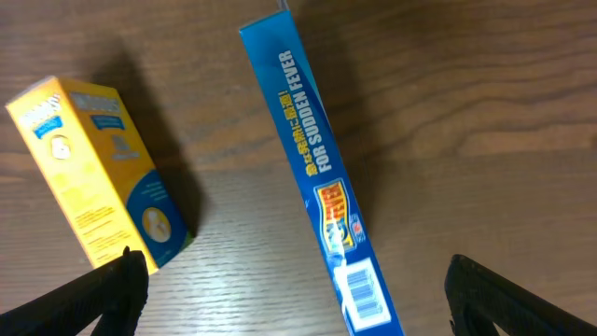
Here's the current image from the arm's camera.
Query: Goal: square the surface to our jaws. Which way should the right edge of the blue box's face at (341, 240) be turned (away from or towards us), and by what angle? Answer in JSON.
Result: {"turn": "away", "degrees": 3}
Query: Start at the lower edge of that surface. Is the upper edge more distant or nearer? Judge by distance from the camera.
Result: nearer
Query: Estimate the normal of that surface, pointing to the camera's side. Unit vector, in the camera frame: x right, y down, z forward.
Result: x=-0.05, y=0.12, z=-0.99
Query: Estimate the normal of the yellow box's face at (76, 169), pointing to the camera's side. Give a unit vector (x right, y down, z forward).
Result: x=-0.06, y=0.10, z=-0.99
